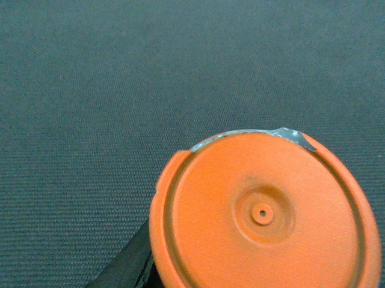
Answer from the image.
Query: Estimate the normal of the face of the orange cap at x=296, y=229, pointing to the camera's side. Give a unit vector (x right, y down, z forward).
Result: (-0.01, -0.34, -0.94)
